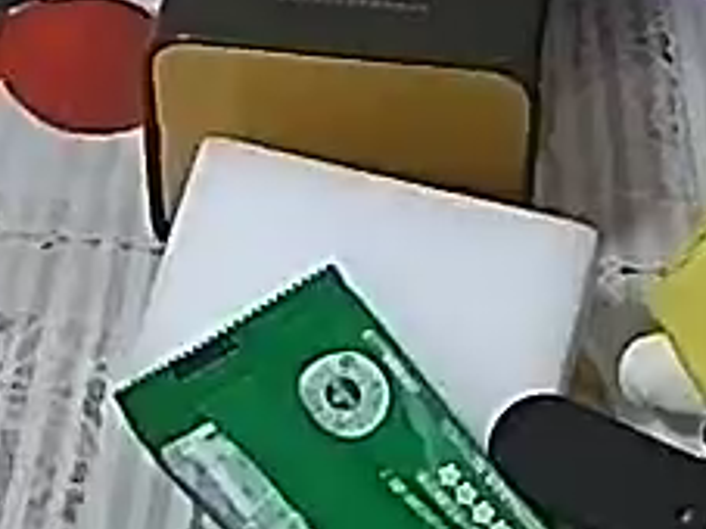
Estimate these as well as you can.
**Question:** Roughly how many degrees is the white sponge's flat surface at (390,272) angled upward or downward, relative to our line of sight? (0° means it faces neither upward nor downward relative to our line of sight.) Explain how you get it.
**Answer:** Normal (right, down, forward): (-0.11, -0.36, -0.93)
Result: Up by 21°

